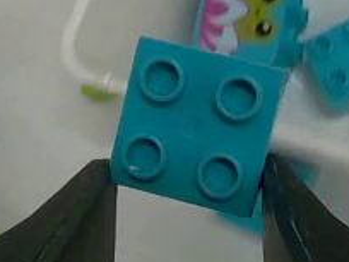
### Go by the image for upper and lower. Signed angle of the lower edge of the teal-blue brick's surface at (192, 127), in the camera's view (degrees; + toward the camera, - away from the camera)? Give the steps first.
Normal (right, down, forward): x=-0.23, y=0.07, z=-0.97
Result: -4

